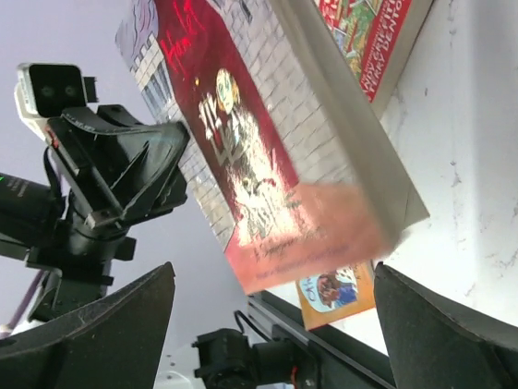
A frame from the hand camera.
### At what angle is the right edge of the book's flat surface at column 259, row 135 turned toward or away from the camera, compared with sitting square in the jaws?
toward the camera by 42°

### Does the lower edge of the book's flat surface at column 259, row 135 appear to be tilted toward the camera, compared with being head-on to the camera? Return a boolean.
false

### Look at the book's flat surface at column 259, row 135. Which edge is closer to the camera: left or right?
the right edge

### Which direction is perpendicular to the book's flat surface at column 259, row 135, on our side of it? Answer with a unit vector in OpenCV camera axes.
[-0.70, 0.26, -0.67]

